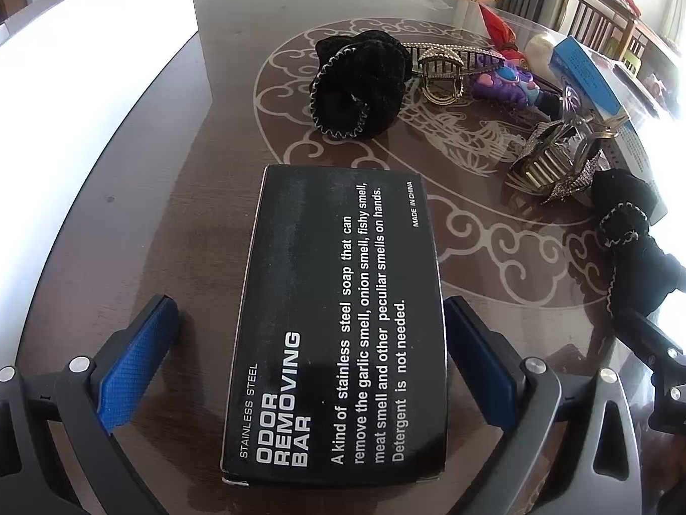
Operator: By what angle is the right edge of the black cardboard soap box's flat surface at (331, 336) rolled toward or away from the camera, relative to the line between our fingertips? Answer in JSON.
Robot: {"direction": "none", "degrees": 0}
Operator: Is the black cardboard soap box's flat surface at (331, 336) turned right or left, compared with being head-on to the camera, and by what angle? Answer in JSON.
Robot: {"direction": "right", "degrees": 5}
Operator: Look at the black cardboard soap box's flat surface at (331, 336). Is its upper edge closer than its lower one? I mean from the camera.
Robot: nope
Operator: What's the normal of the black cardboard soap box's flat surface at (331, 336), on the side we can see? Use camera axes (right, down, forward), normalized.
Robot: (0.11, -0.45, -0.88)
